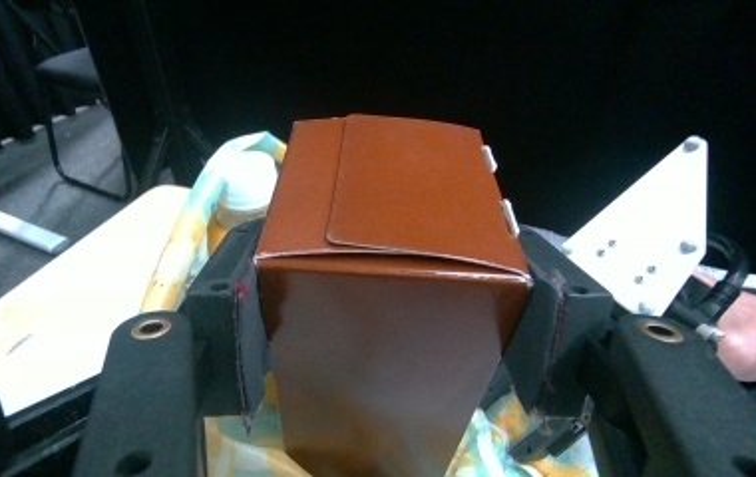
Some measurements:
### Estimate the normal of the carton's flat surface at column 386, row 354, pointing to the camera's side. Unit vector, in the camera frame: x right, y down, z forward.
[0.01, 0.59, -0.81]

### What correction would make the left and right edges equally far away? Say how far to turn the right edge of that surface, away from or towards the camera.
Turn it 2° towards the camera

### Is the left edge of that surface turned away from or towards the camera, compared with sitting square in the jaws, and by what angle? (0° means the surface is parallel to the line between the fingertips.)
3° away

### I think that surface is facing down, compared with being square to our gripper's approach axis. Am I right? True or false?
True

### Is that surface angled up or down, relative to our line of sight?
Down

